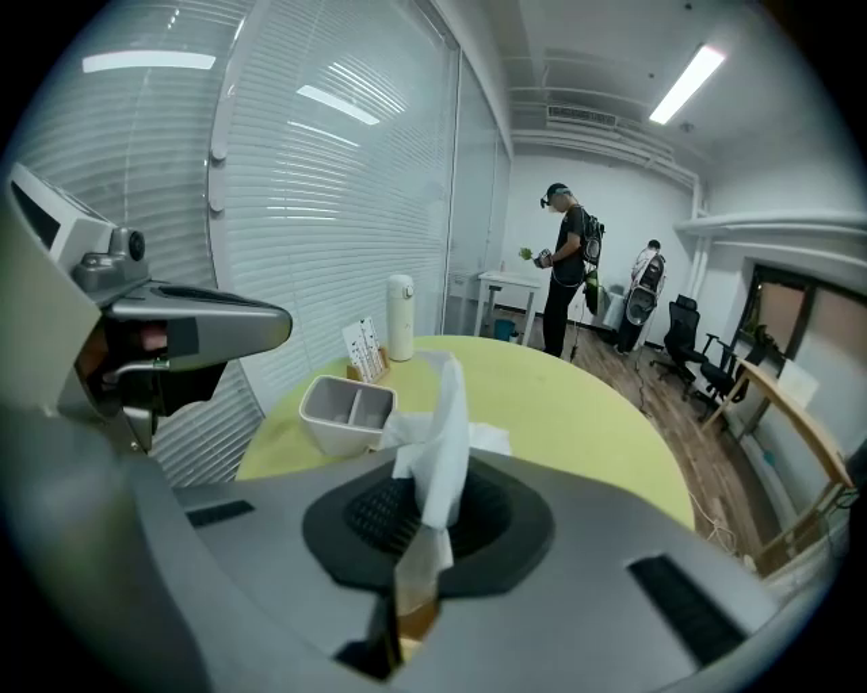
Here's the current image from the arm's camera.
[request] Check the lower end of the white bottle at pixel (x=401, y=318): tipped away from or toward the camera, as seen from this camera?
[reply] Away
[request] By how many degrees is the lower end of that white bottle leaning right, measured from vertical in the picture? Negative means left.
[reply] -1
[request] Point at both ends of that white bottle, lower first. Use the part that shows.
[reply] (x=400, y=360) and (x=401, y=275)
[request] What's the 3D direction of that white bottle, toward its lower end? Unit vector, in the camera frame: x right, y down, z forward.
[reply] [-0.07, 0.88, 0.47]
